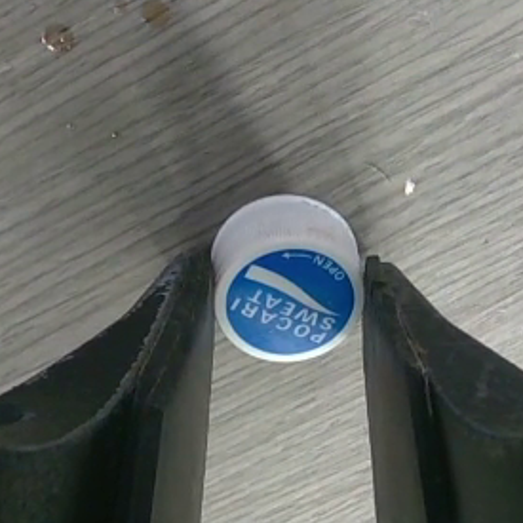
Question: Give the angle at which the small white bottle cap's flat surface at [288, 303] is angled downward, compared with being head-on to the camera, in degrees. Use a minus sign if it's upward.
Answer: 31

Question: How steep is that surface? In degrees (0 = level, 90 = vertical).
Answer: 6°

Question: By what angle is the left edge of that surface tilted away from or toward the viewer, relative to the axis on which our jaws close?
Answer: 3° toward

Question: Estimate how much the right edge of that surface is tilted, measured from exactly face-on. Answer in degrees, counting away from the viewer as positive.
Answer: 4

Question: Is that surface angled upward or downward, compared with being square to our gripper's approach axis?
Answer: up

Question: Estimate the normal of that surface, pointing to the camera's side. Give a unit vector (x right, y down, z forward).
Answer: (0.02, 0.47, -0.88)

